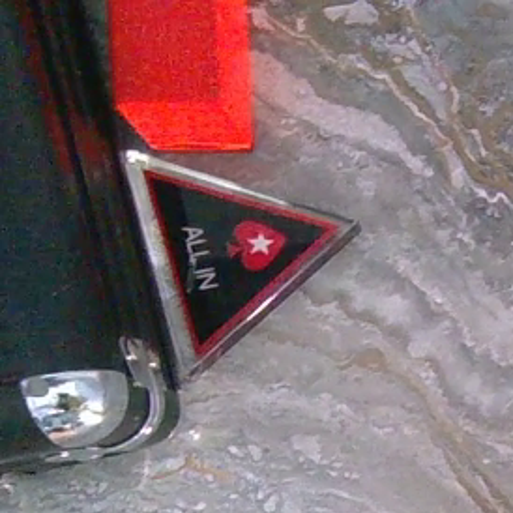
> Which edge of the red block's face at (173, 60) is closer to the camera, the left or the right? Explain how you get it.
Normal (right, down, forward): (-0.19, -0.25, -0.95)
Result: the right edge
